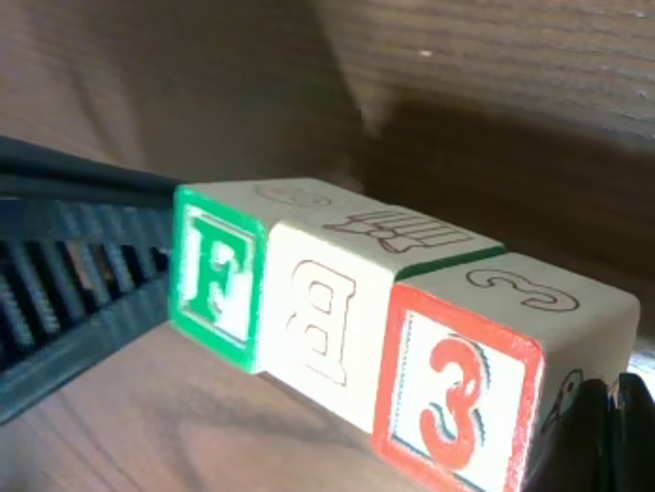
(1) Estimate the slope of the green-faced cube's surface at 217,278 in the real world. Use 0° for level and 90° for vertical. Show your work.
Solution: Normal (right, down, forward): (-0.78, 0.10, -0.61)
Up: (-0.78, 0.17, -0.60)
Result: 4 deg
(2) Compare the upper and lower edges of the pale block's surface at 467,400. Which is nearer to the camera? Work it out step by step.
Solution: Normal (right, down, forward): (-0.77, 0.07, -0.63)
Result: upper
